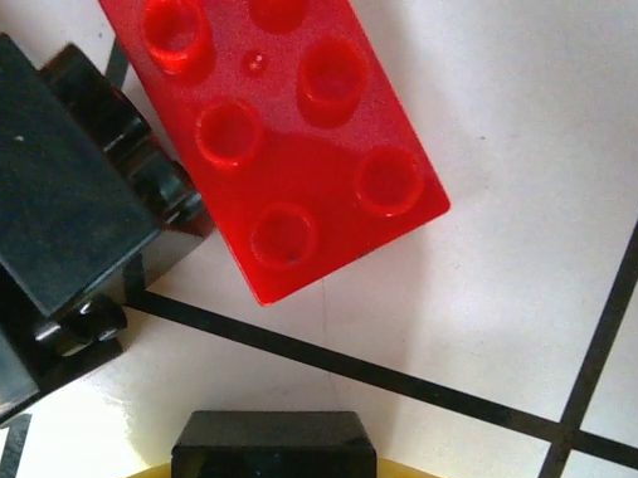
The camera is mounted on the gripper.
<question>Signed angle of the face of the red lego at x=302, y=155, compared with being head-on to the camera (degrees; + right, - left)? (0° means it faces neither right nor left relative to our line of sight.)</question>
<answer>1</answer>
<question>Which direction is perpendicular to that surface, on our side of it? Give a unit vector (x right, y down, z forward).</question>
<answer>[0.06, -0.06, -1.00]</answer>
